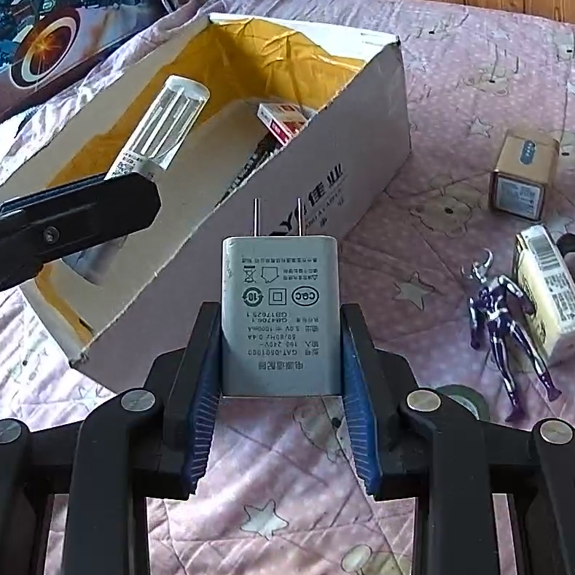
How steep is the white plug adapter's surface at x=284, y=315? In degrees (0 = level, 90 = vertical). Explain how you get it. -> Normal (right, down, forward): [0.00, -0.21, -0.98]
Up: [-0.25, -0.50, -0.83]
Result: 24°
